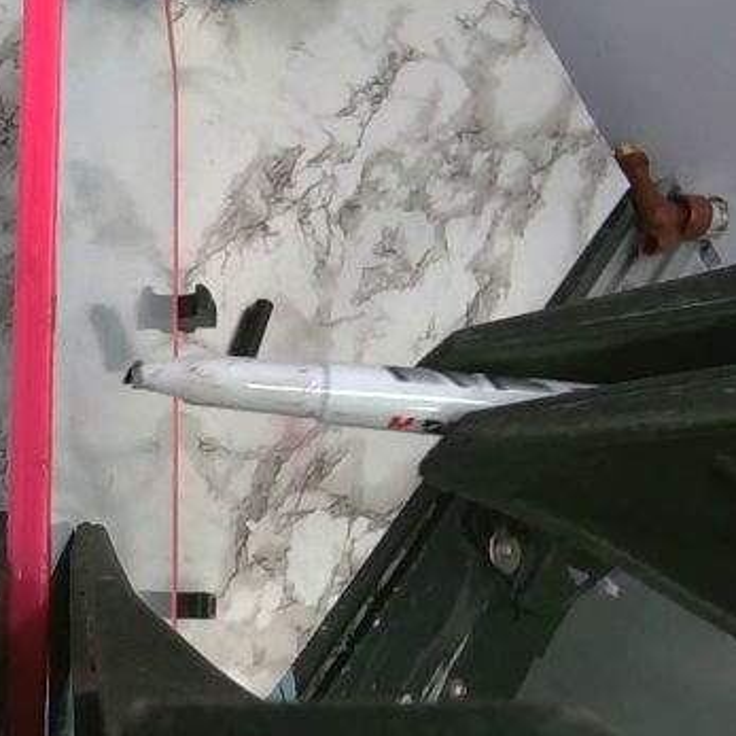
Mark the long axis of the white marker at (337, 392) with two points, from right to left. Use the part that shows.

(582, 406) and (125, 380)

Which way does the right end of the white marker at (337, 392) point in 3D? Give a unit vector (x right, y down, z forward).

(0.99, 0.07, 0.16)

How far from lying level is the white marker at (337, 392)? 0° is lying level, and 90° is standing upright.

37°

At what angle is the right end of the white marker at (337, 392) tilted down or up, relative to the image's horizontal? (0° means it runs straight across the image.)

3° down

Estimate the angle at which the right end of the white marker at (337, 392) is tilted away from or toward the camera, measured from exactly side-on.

8° away

